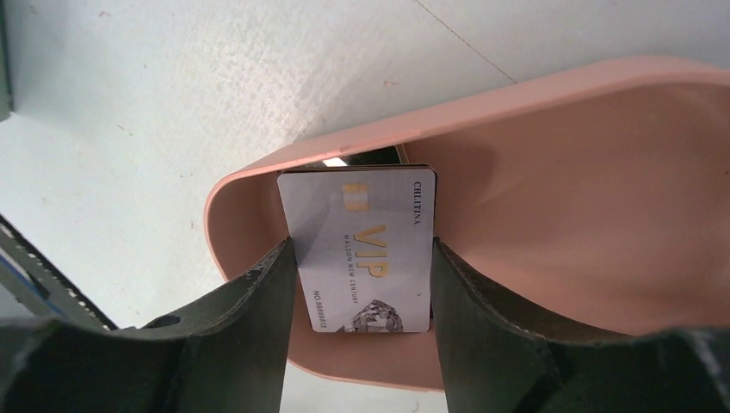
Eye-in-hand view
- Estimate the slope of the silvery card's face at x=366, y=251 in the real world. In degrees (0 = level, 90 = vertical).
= 21°
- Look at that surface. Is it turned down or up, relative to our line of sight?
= down
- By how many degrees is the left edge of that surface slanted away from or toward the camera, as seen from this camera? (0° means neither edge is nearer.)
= away by 6°
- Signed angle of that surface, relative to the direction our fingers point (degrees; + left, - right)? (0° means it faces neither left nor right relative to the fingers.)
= 5
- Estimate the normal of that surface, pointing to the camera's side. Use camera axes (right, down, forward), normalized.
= [-0.09, 0.52, -0.85]
